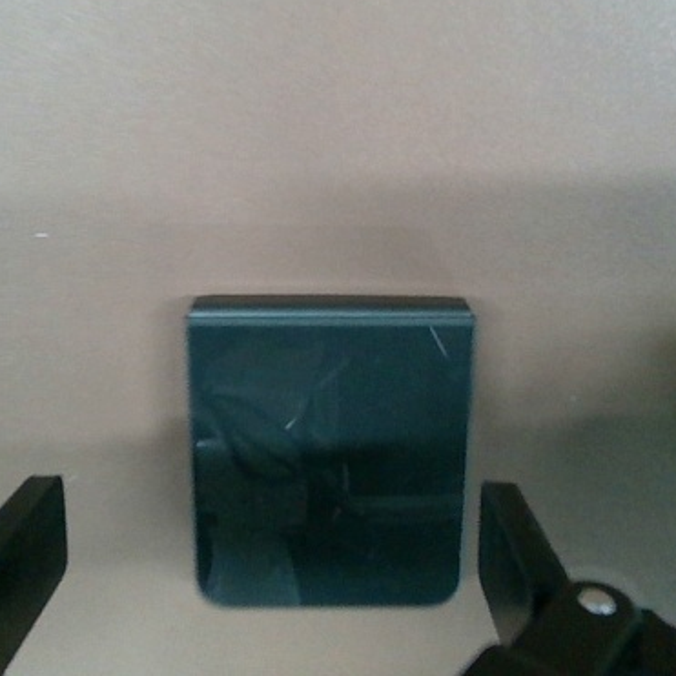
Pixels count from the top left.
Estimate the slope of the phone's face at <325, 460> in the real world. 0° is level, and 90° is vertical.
1 deg
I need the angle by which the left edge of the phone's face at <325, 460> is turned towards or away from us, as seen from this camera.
2 deg towards
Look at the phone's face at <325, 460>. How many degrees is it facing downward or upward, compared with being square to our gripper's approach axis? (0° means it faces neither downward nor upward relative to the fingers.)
3 deg down
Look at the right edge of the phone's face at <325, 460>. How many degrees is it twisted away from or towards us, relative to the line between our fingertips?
1 deg away
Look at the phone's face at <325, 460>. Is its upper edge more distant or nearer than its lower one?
Nearer
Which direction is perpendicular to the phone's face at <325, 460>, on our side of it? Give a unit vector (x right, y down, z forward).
(0.04, 0.30, -0.95)
